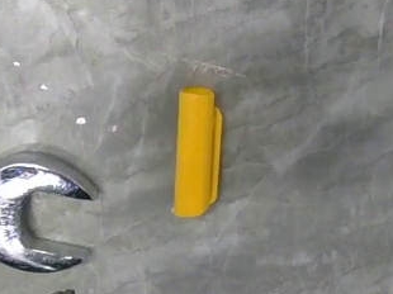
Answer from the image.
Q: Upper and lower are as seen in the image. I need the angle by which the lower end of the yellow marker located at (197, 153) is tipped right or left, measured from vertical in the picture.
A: 2° left
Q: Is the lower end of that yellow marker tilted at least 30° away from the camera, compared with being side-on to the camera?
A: no
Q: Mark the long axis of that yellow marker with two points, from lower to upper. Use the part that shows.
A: (195, 216) and (199, 87)
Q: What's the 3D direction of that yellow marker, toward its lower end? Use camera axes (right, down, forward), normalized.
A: [-0.03, 0.96, 0.28]
